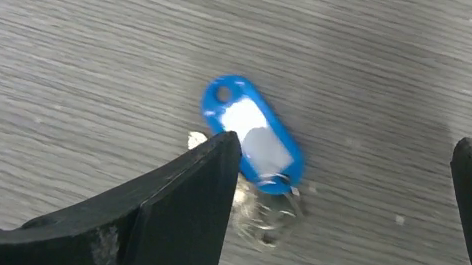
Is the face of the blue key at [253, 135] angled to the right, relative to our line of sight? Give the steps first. Normal (right, down, forward): (-0.29, 0.11, -0.95)
Result: No.
